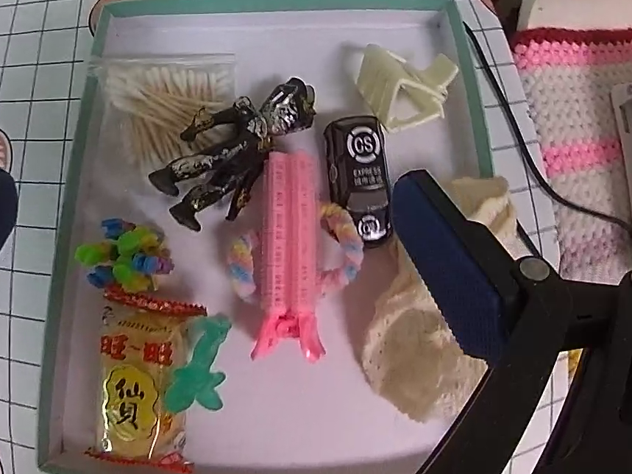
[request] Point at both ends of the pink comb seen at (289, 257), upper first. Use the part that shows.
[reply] (288, 151) and (286, 362)
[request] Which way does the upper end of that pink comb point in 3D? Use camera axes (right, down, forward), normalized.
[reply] [-0.04, -0.99, 0.12]
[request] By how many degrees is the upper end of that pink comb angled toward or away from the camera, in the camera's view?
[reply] away by 5 degrees
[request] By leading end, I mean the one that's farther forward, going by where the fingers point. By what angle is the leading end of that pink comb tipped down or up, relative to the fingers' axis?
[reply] up by 43 degrees
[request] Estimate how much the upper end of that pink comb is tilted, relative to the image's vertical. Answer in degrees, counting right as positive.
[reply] 0
